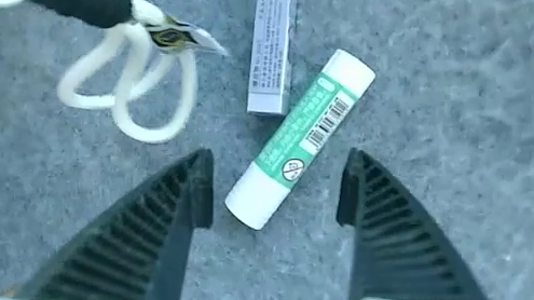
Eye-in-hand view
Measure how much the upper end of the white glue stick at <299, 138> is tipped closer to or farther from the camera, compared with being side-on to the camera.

6 deg closer to the camera

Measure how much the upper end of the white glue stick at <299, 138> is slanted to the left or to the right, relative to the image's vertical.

35 deg to the right

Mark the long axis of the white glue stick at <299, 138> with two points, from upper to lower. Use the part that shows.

<356, 57> and <240, 221>

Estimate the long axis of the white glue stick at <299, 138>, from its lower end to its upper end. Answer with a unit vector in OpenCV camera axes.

x=0.57, y=-0.80, z=-0.16

